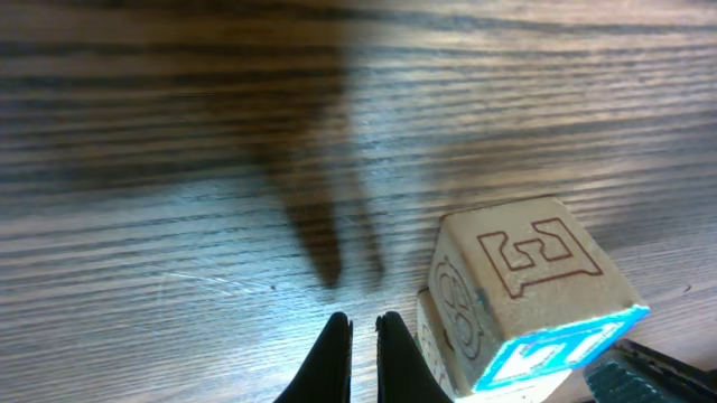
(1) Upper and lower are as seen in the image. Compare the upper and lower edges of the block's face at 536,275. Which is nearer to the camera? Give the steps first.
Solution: Normal (right, down, forward): (-0.08, -0.66, -0.75)
Result: lower
